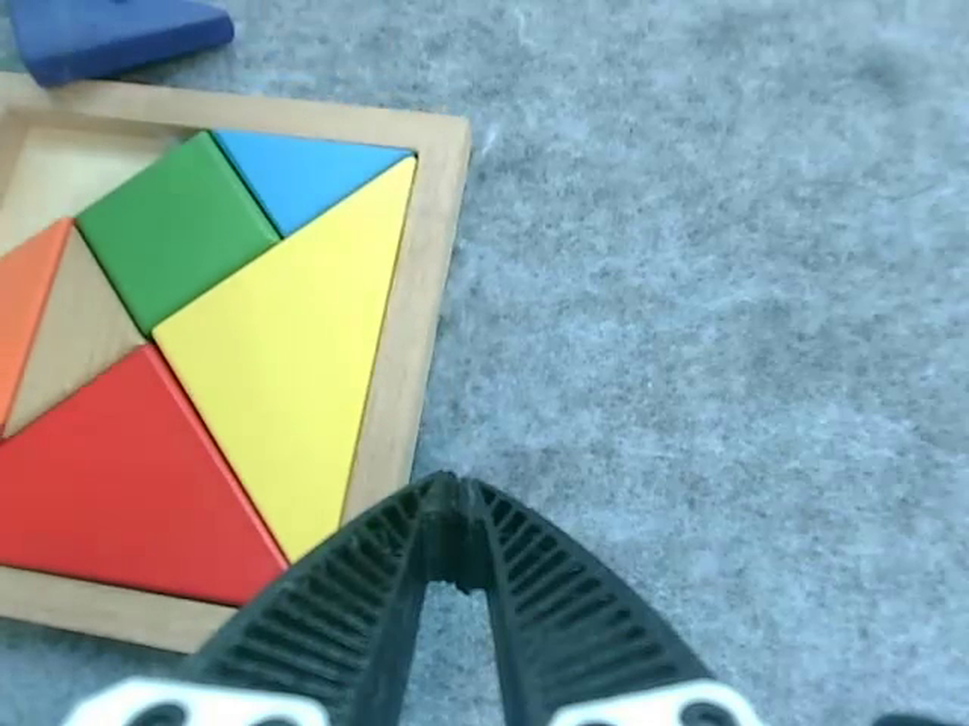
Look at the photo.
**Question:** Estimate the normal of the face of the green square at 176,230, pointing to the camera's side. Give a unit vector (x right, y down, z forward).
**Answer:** x=-0.05, y=-0.22, z=-0.98

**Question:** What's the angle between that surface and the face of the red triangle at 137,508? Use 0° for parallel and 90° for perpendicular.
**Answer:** 3°

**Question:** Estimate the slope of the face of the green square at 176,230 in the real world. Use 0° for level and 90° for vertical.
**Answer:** 2°

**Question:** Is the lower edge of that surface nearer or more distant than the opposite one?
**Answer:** nearer

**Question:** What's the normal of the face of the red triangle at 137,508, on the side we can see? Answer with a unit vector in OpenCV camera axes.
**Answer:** x=-0.10, y=-0.21, z=-0.97

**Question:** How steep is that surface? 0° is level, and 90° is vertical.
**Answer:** 1°

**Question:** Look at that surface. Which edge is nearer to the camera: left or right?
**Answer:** right

